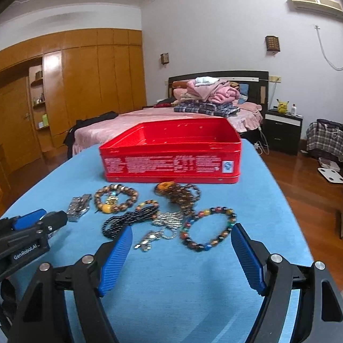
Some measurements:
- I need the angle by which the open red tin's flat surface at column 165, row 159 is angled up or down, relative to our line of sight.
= Down by 23°
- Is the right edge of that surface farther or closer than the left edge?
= Closer
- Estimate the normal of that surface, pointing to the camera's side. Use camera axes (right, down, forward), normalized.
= x=-0.20, y=0.44, z=-0.88
